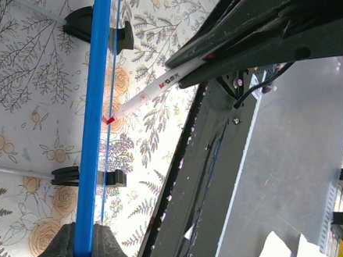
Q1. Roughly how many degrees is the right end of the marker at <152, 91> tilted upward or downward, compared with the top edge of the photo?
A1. 35 deg up

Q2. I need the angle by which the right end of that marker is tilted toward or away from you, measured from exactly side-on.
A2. 5 deg toward

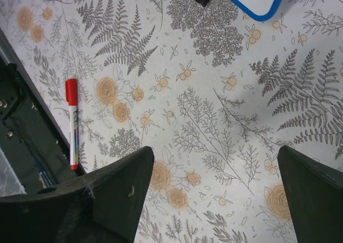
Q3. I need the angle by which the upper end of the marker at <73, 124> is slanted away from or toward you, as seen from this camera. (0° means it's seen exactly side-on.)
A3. 2 deg toward

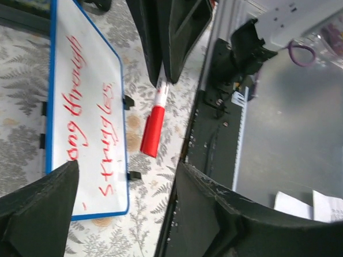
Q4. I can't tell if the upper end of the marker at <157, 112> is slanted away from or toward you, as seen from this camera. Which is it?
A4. away

